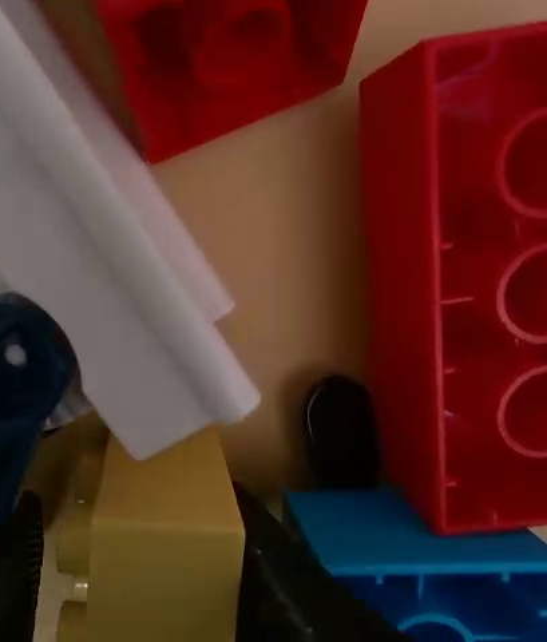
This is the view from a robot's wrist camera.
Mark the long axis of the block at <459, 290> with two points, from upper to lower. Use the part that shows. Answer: <458, 33> and <459, 535>
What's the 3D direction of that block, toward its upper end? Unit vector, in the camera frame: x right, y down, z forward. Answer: [-0.07, -0.97, -0.22]
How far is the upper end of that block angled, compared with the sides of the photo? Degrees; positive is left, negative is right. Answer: 0
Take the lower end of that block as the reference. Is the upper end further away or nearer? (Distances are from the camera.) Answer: Nearer.
